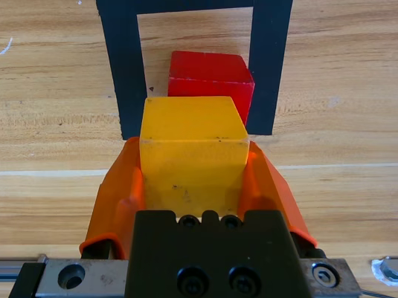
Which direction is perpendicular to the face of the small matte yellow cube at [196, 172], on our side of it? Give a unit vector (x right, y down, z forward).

x=0.10, y=0.51, z=-0.85

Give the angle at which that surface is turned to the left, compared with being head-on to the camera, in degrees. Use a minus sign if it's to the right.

-6

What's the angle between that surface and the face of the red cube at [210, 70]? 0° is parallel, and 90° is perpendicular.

83 degrees

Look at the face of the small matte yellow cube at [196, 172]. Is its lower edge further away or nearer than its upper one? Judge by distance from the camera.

further away

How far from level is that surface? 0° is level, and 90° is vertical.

7 degrees

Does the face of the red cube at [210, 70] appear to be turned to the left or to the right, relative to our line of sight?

right

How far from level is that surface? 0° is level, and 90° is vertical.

89 degrees

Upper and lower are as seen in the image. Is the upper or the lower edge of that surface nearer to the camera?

lower

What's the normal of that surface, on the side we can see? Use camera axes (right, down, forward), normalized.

x=0.09, y=-0.79, z=-0.61

